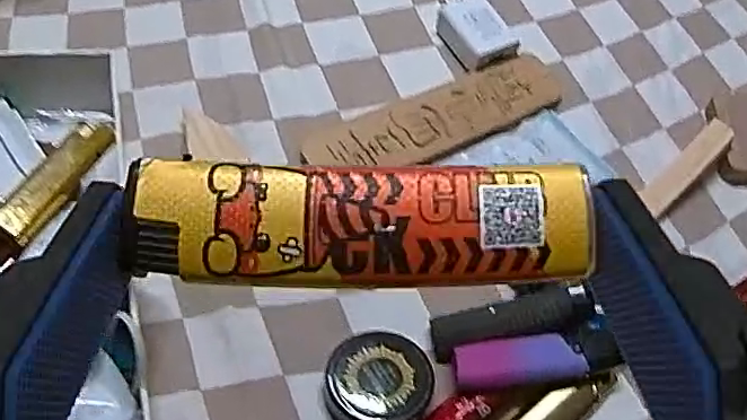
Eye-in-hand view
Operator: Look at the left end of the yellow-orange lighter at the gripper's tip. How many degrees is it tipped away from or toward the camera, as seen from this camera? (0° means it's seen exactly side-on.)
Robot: 3 degrees toward the camera
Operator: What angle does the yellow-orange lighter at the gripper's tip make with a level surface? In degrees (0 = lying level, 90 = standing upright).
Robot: 4 degrees
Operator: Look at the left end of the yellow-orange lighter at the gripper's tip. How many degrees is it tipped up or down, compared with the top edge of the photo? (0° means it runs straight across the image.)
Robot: 0 degrees
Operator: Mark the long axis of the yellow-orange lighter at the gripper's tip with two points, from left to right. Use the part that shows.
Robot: column 122, row 222 and column 596, row 221
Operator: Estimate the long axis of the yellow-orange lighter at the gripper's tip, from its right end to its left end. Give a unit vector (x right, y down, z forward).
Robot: [-1.00, 0.00, -0.06]
